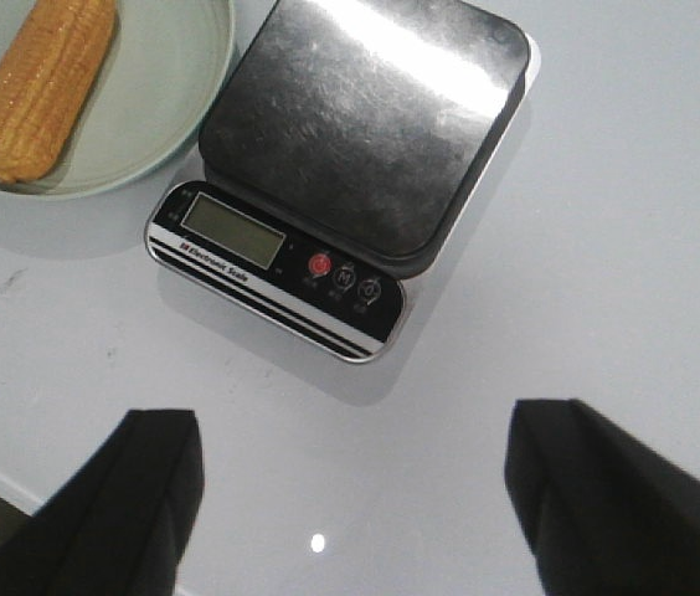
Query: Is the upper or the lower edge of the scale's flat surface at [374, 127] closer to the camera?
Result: The lower edge
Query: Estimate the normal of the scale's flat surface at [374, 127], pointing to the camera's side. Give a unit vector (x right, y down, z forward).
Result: (-0.05, -0.20, -0.98)
